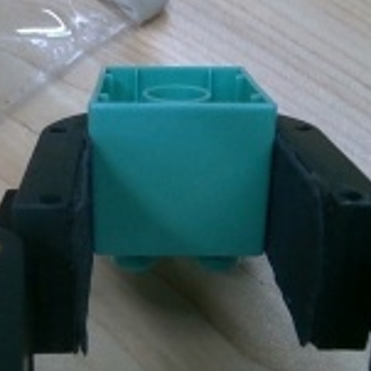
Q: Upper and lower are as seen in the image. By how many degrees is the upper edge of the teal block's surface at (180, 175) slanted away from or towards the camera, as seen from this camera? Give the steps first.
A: Normal (right, down, forward): (0.06, 0.29, -0.95)
Result: 16 deg towards
